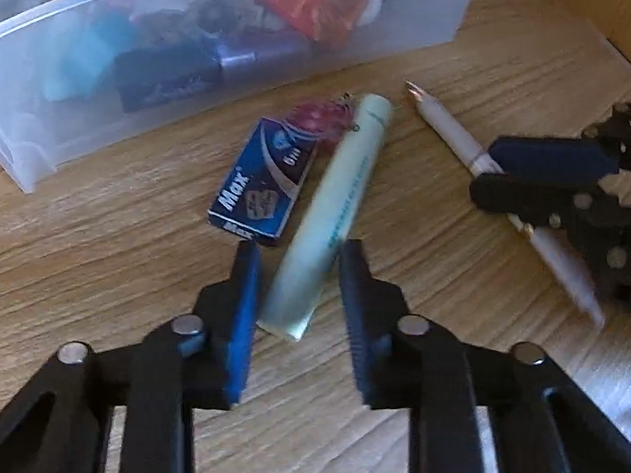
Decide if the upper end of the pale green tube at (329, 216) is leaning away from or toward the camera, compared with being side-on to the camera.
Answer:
Away.
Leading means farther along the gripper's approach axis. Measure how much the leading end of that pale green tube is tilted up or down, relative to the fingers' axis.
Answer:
38 degrees up.
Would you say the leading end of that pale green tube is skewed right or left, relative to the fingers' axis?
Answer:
Right.
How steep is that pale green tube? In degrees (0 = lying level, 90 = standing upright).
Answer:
2 degrees.
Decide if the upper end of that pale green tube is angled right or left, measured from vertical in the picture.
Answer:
Right.
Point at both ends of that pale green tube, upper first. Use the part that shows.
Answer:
(382, 97) and (272, 333)
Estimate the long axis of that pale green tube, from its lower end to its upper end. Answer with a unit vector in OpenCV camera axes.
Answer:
x=0.39, y=-0.83, z=0.41
